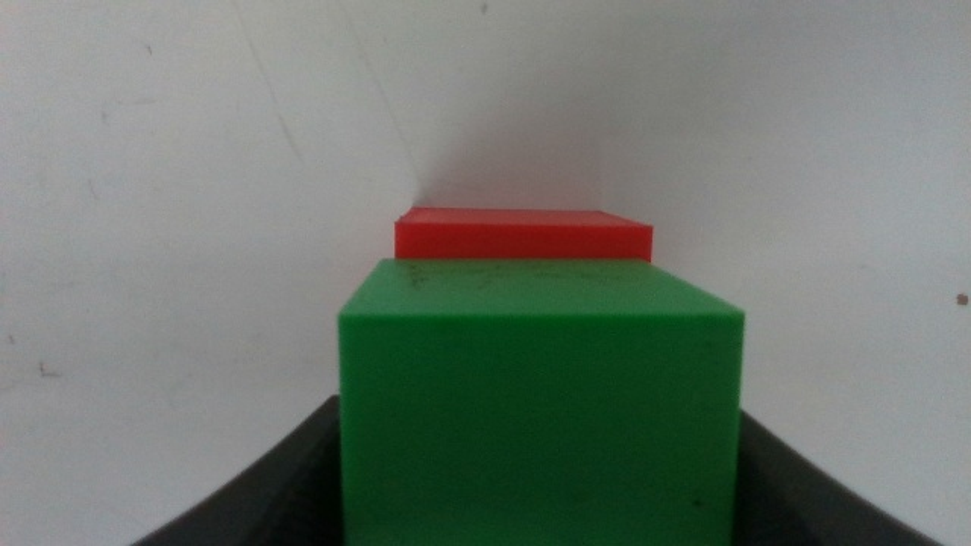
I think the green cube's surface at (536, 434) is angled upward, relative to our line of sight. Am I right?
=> No
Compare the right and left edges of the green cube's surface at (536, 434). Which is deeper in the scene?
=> The right edge
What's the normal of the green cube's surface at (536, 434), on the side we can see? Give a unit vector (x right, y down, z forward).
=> [0.10, 0.13, -0.99]
